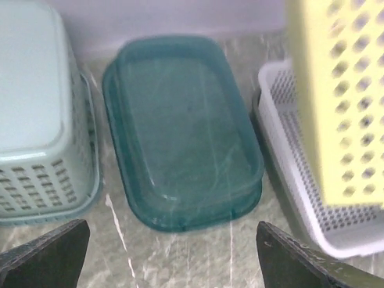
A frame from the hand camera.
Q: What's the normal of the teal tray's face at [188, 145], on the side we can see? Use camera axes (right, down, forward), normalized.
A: x=0.21, y=-0.45, z=-0.87
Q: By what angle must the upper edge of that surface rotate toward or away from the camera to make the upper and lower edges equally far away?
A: turn it 27 degrees toward the camera
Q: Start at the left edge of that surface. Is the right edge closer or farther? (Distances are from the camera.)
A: farther
